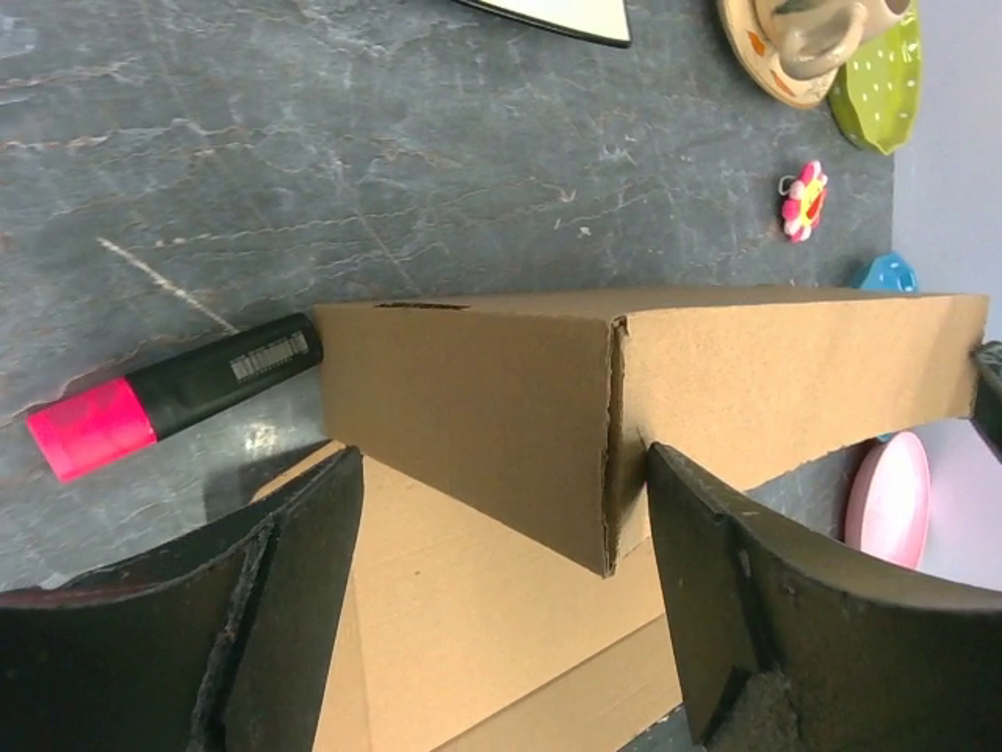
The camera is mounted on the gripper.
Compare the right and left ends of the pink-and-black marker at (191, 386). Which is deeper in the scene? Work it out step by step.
Ends: right (314, 328); left (44, 456)
Axis, left to right (right, down, forward): [0.66, -0.44, 0.61]
Result: right

